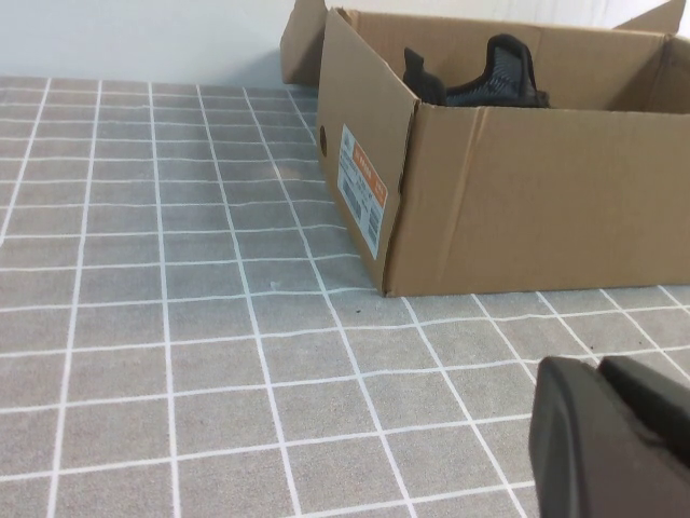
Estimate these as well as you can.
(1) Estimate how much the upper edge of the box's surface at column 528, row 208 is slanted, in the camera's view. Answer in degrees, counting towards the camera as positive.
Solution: 35
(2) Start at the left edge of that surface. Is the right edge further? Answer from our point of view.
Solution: yes
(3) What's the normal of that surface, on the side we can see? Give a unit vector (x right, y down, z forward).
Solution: [0.23, 0.57, -0.79]
